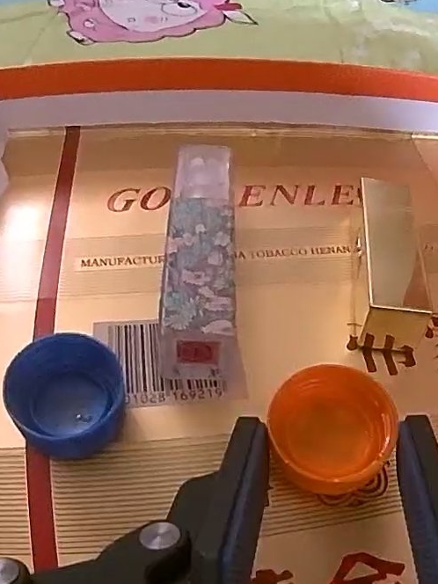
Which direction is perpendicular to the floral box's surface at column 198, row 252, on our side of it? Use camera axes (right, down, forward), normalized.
x=0.08, y=-0.64, z=-0.76

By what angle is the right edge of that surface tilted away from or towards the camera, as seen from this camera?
away from the camera by 4 deg

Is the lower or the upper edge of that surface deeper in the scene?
the upper edge

